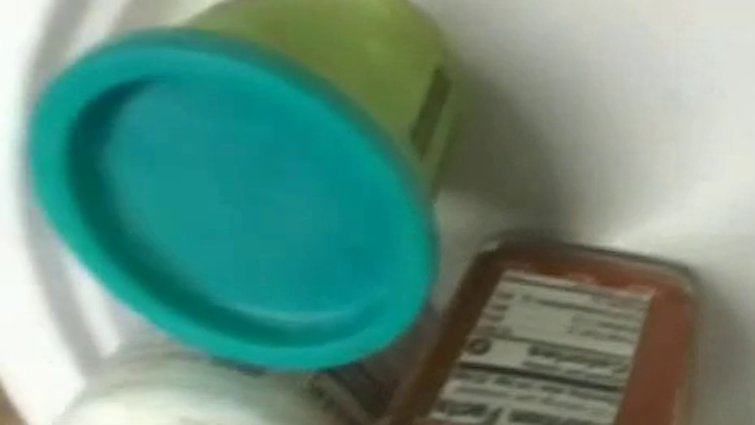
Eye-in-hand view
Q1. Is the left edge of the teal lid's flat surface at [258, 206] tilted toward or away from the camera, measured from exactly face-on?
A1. Away.

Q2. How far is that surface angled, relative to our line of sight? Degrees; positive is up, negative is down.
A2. -31

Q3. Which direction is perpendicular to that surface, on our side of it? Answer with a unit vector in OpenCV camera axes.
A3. (-0.34, 0.47, -0.81)

